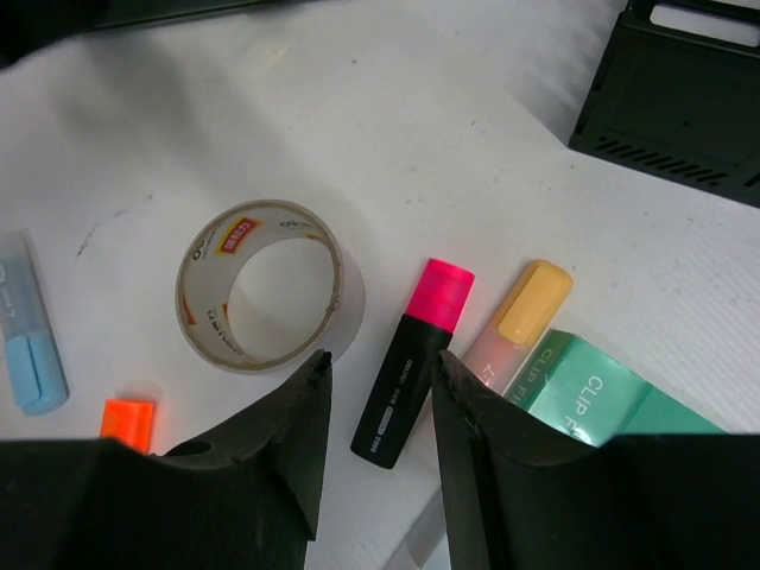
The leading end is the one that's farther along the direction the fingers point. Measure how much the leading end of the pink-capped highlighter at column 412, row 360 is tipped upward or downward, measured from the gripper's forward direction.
Upward by 36°
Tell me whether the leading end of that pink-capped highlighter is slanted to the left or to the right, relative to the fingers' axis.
To the right
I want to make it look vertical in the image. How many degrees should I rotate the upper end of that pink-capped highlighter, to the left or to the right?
Turn it to the left by 23°
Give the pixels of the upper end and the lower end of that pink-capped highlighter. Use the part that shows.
column 454, row 265 and column 369, row 461
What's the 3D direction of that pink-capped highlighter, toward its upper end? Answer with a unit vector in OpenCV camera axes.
[0.41, -0.91, 0.10]
